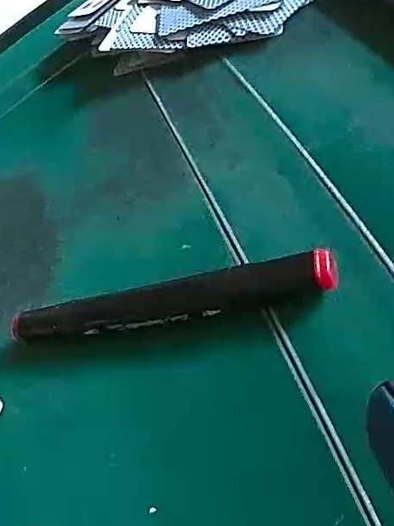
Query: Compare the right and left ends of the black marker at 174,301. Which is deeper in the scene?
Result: the left end
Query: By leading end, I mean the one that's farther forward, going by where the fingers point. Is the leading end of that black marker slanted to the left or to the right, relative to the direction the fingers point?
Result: to the left
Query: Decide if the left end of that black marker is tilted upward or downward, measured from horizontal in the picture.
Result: downward
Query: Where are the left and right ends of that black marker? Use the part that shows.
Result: 11,330 and 335,267
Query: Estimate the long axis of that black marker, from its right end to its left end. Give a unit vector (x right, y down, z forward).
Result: [-0.89, 0.20, 0.40]
